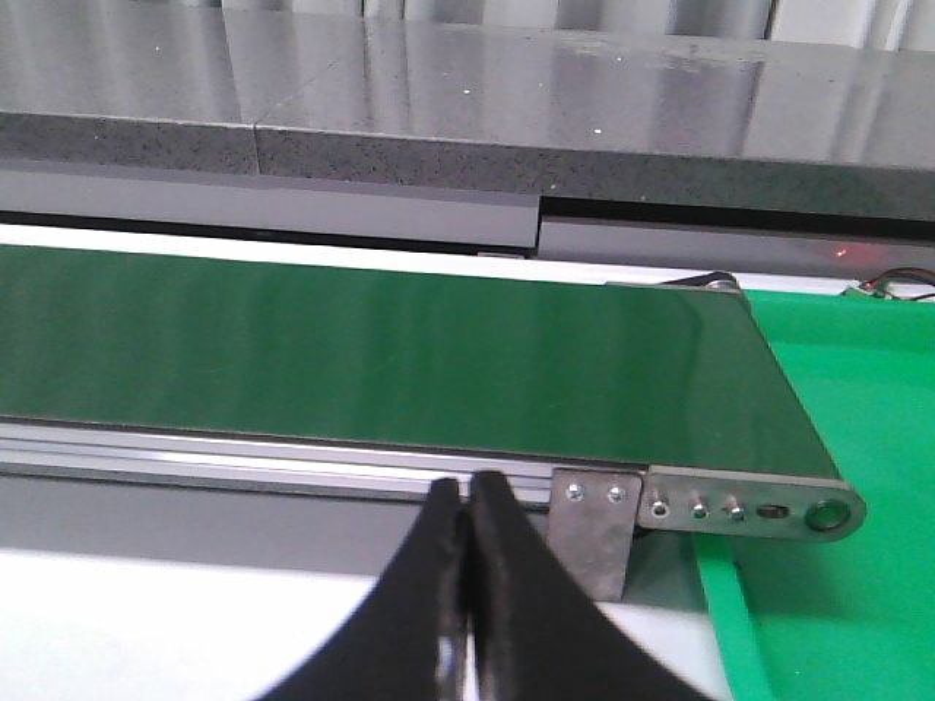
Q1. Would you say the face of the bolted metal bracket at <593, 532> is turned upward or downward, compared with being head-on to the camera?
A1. Down.

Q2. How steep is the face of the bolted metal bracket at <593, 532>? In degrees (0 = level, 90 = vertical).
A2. 87°.

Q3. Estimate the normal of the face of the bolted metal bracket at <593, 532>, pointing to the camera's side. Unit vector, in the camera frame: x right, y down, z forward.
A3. x=-0.06, y=0.51, z=-0.86

